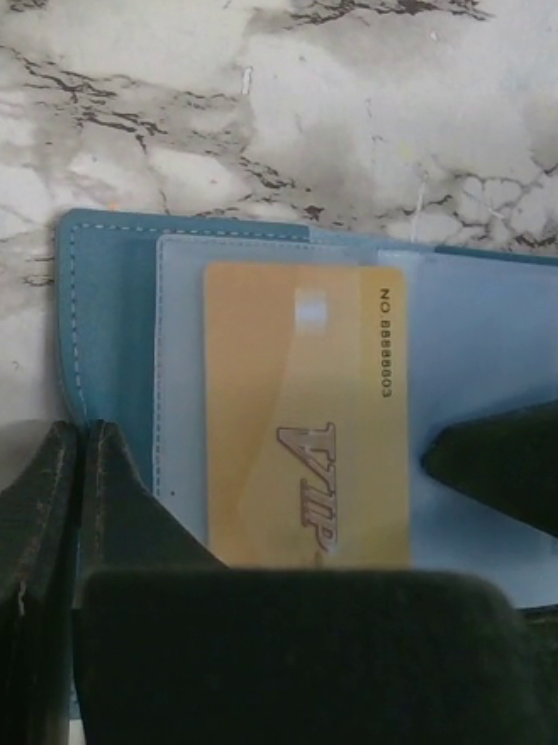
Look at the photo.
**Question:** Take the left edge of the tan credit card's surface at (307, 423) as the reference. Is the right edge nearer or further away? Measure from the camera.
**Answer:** further away

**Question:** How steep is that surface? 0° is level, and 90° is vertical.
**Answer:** 4 deg

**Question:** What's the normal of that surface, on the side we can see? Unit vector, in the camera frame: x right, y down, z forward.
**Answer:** x=0.55, y=0.00, z=-0.84

